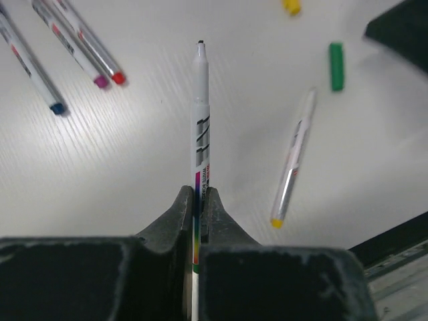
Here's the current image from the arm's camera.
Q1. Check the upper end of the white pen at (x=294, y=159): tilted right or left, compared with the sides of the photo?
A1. Right.

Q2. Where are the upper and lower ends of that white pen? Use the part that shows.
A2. (x=315, y=88) and (x=274, y=226)

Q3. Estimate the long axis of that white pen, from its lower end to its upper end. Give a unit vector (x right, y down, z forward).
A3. x=0.29, y=-0.96, z=0.03

